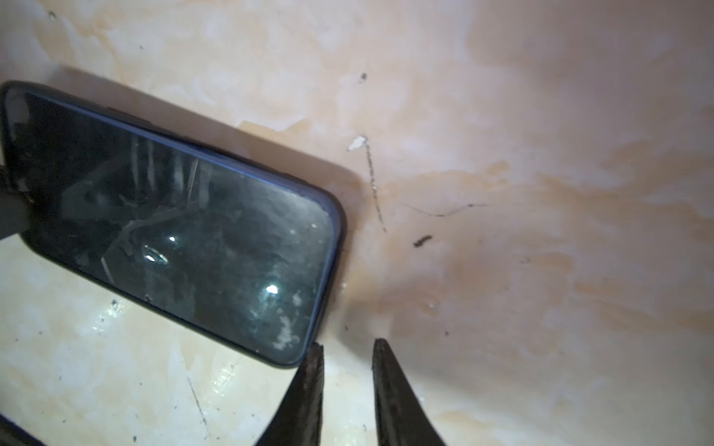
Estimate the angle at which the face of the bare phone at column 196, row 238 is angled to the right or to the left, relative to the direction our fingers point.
12 degrees left

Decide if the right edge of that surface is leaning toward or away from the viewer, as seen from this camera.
toward

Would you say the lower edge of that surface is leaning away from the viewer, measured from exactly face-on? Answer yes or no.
yes

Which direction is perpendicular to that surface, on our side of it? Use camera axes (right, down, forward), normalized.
x=-0.16, y=0.26, z=-0.95

